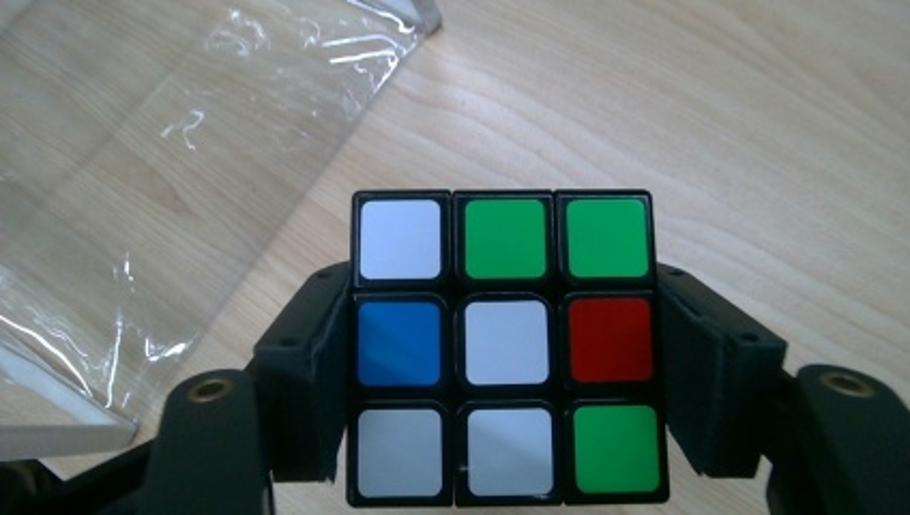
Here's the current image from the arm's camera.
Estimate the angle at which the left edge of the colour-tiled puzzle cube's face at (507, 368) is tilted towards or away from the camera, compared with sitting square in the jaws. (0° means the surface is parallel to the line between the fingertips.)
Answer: 1 degree away
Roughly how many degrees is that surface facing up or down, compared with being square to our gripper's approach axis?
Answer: 27 degrees up
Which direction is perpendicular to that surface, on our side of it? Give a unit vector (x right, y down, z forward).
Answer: (-0.01, -0.16, -0.99)
